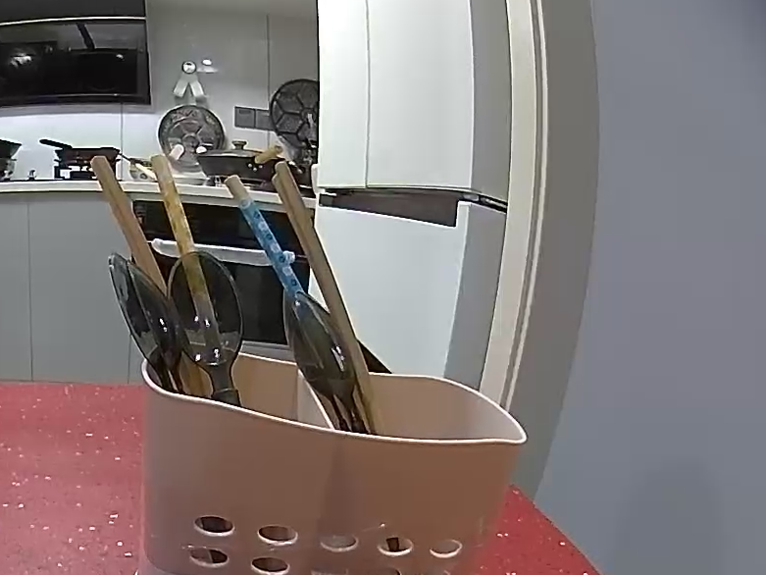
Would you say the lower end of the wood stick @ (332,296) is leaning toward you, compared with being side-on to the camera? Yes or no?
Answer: Yes
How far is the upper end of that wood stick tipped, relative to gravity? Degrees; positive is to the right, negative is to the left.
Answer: -29
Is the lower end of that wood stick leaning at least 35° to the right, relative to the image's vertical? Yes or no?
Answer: No
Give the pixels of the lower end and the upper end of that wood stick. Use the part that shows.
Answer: (378,433) and (274,164)
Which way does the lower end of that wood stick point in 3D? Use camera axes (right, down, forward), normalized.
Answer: (0.34, 0.91, -0.25)
